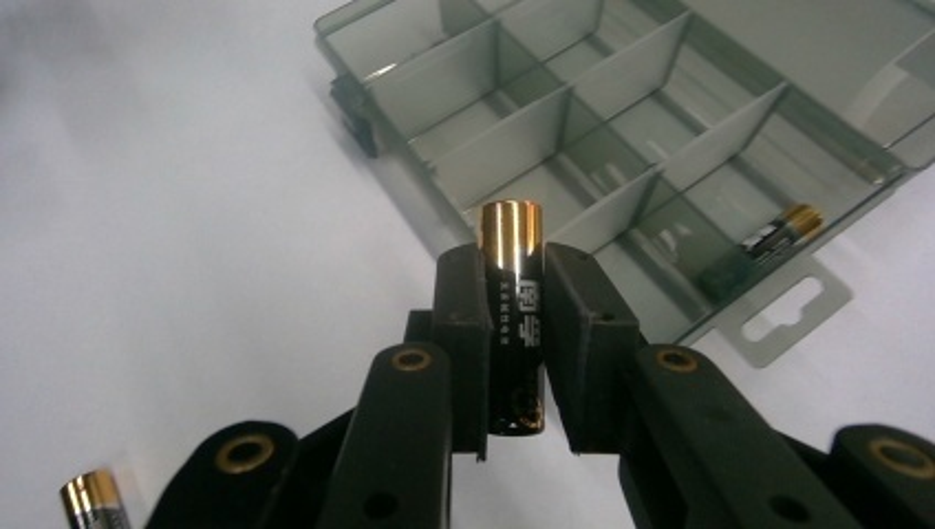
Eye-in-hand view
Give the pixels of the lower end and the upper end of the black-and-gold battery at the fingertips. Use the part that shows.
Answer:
519,435 and 511,201
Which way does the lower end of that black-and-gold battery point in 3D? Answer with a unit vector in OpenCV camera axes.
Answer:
(0.01, 0.97, -0.23)
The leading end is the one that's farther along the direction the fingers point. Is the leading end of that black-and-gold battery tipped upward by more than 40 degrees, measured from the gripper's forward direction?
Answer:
Yes.
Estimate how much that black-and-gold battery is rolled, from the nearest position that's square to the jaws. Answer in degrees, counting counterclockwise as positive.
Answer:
1
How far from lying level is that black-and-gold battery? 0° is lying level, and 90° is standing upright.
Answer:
10 degrees.
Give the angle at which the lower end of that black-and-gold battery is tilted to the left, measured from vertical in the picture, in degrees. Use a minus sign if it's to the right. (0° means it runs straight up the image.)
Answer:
-2
